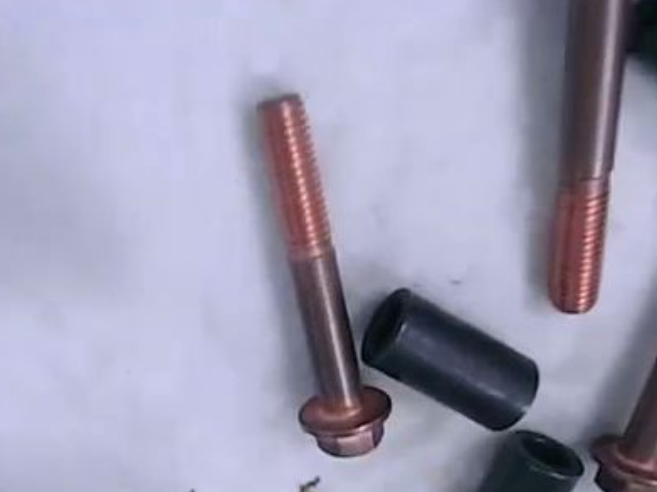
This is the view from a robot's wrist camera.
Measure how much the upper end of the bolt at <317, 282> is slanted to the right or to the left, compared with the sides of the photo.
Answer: left by 11 degrees
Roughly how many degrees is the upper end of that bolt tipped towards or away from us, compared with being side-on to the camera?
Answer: towards by 15 degrees
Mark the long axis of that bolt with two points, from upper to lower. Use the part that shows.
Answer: <280, 96> and <352, 457>
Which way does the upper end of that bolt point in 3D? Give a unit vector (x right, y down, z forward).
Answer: x=-0.20, y=-0.96, z=-0.20
